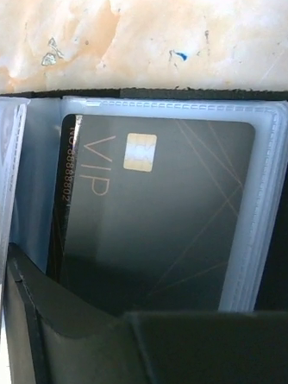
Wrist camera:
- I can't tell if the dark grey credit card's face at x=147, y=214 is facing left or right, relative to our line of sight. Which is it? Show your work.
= Normal (right, down, forward): x=-0.41, y=0.03, z=-0.91
Result: Left
